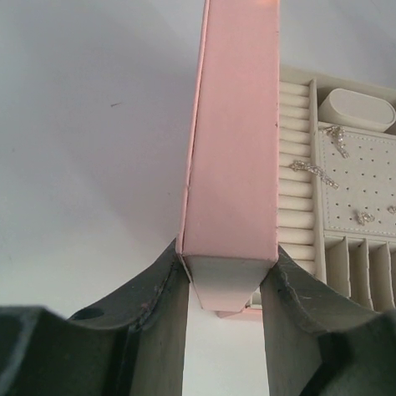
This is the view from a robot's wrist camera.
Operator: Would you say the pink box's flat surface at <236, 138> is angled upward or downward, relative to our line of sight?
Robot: up
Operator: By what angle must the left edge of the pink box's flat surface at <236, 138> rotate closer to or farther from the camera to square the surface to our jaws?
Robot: turn it farther from the camera by 2°
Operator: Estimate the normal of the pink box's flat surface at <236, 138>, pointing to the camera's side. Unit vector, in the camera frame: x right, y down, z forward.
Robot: (-0.06, -0.38, -0.92)
